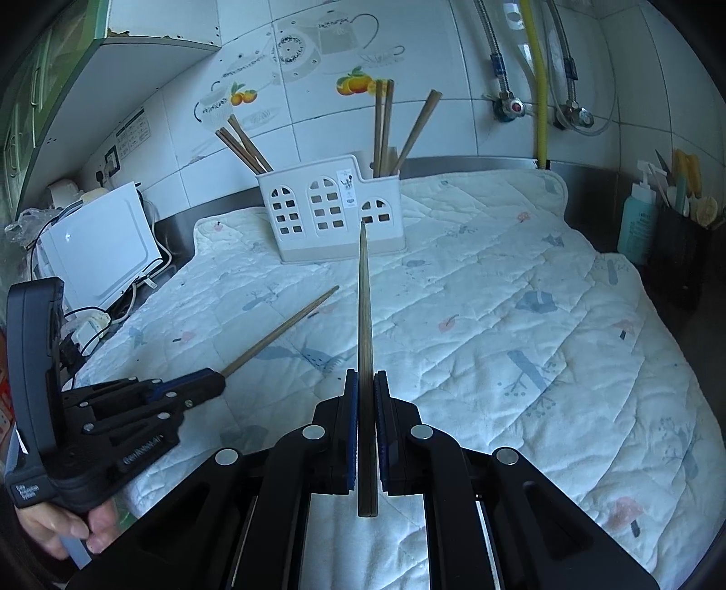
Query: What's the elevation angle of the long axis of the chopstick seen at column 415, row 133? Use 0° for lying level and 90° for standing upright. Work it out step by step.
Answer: Ends: upper column 437, row 91; lower column 392, row 176
Axis, lower to upper (right, down, forward): [0.31, -0.48, -0.82]
Up: [-0.17, -0.84, -0.52]
Result: 51 degrees
